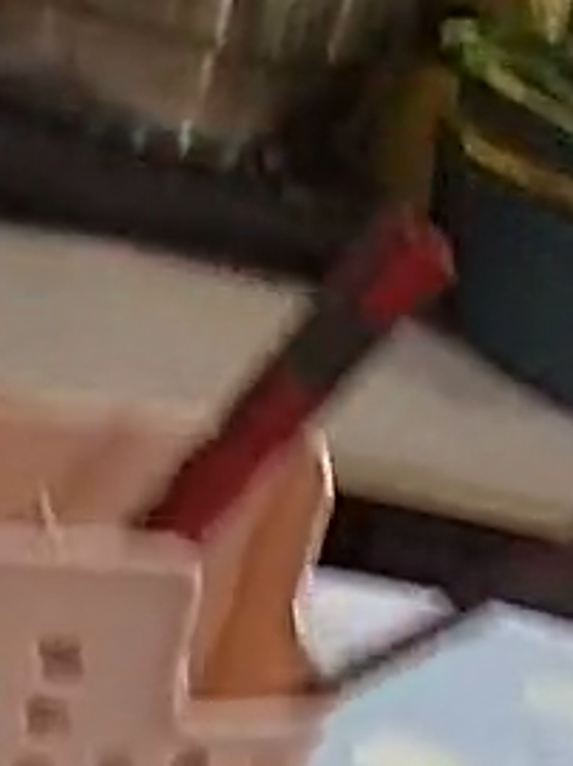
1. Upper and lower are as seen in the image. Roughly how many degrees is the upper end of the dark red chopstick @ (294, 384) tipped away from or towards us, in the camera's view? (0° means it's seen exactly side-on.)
7 degrees towards us
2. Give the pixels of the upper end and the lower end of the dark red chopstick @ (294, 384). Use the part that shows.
(432, 224) and (155, 545)
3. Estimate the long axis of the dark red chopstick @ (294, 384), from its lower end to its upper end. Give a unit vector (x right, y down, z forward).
x=0.65, y=-0.75, z=-0.13
